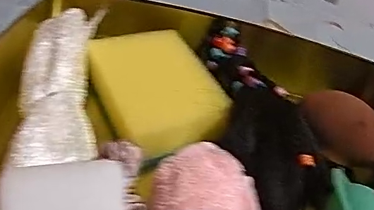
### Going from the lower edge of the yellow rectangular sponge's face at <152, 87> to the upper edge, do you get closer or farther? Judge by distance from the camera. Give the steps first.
Normal (right, down, forward): (0.13, -0.73, -0.67)
Result: farther

